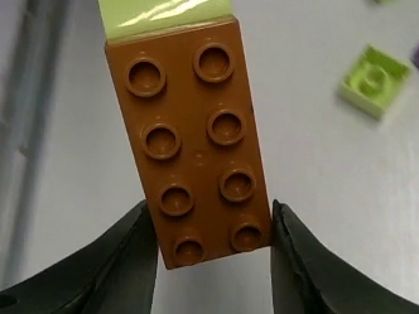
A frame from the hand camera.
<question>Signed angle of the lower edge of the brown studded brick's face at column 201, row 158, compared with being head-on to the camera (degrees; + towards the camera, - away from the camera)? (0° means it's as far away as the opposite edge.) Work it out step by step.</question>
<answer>Normal (right, down, forward): x=0.05, y=0.30, z=-0.95
Result: -18</answer>
